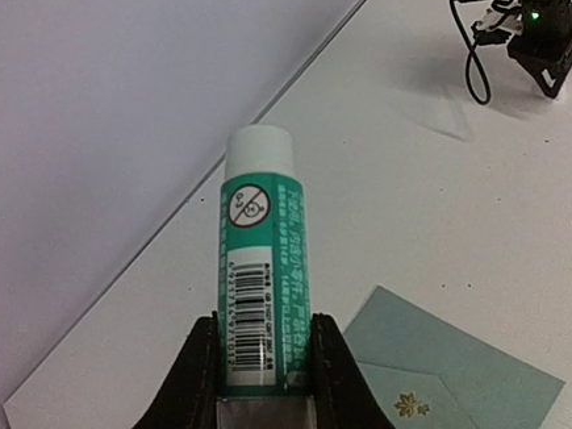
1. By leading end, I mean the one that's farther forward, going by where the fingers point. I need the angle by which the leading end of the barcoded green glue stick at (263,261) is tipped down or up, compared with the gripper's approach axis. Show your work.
Ends: upper (260,125); lower (266,396)
Axis, lower to upper (right, down, forward): x=-0.04, y=-0.92, z=0.38
Fingers: x=-0.03, y=-0.63, z=0.78
Result: 28° up
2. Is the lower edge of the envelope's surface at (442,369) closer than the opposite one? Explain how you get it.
Normal (right, down, forward): x=-0.41, y=-0.50, z=-0.76
Result: yes
